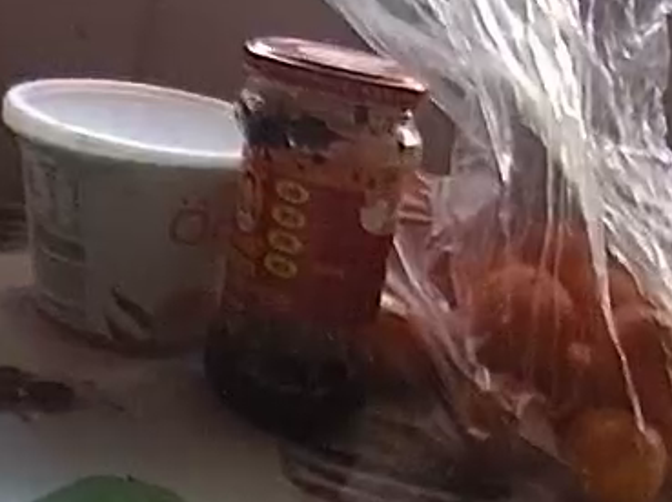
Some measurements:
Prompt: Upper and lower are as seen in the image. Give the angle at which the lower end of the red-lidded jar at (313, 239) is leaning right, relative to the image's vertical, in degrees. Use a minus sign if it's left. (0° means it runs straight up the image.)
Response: -10

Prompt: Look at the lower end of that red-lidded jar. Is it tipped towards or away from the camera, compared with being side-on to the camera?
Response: away

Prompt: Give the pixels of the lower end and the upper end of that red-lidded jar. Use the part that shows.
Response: (274, 431) and (343, 46)

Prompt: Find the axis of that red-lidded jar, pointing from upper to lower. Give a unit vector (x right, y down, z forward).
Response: [-0.22, 0.94, 0.28]

